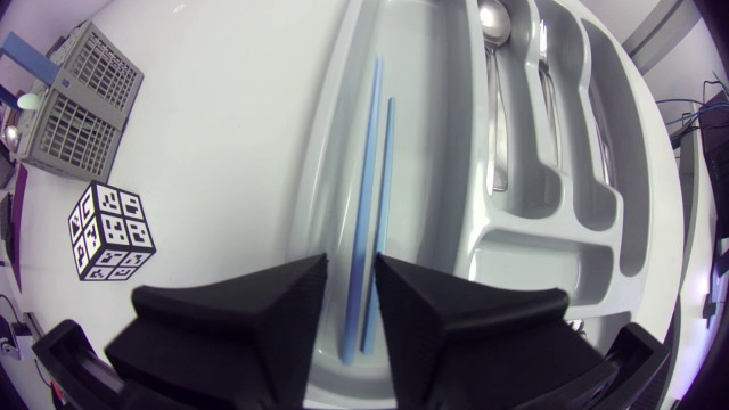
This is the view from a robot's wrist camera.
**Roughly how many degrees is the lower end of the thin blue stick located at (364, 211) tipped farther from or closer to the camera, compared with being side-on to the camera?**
14° closer

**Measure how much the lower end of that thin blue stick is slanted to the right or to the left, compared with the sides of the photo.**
6° left

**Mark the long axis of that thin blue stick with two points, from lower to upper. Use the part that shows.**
(346, 364) and (378, 56)

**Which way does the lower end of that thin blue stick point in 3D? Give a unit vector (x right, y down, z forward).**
(-0.10, 0.98, -0.19)

